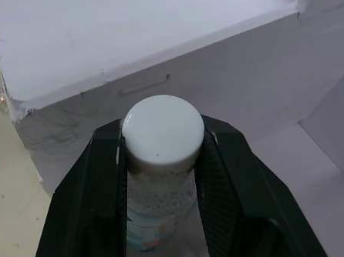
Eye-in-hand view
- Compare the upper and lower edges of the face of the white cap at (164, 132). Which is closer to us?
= the lower edge
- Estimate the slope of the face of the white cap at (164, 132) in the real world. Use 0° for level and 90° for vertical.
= 4 degrees
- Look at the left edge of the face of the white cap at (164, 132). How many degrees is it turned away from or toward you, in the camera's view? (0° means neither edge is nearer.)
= 2 degrees toward me
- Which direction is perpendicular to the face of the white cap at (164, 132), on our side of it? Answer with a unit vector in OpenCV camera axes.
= (0.04, -0.55, -0.83)
